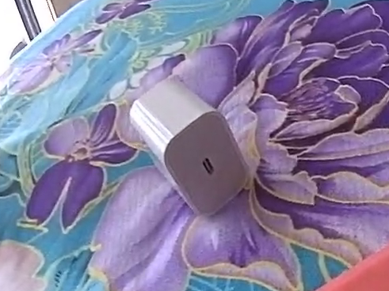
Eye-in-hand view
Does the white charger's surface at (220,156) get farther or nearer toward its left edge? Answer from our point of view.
Nearer

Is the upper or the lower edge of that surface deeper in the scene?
Lower

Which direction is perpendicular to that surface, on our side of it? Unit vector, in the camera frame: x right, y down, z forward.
x=0.43, y=0.37, z=-0.82

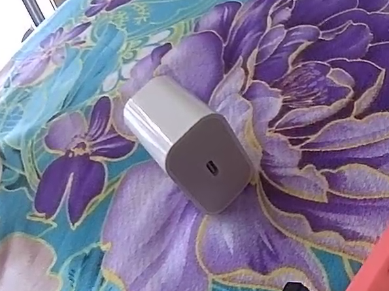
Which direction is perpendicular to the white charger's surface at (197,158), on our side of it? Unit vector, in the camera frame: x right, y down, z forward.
x=0.47, y=0.40, z=-0.78

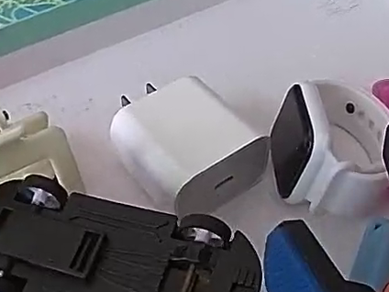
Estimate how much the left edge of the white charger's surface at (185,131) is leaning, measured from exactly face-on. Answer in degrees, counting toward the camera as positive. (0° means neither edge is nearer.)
0

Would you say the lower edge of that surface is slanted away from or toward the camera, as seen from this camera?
Toward

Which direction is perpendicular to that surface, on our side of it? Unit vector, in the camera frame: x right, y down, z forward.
x=0.01, y=-0.67, z=-0.75

